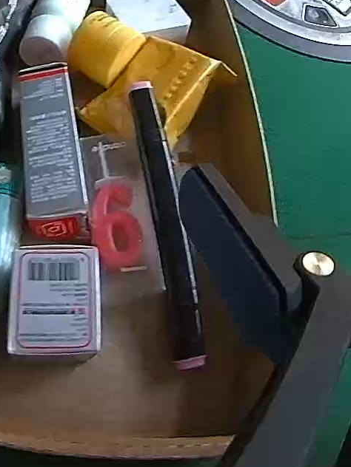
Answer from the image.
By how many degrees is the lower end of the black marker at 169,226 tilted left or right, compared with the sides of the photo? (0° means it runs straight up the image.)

right by 11°

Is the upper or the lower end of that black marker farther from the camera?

upper

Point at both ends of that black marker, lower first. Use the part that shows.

191,369 and 137,82

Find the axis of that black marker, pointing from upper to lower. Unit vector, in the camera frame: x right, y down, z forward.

(0.21, 0.96, -0.20)

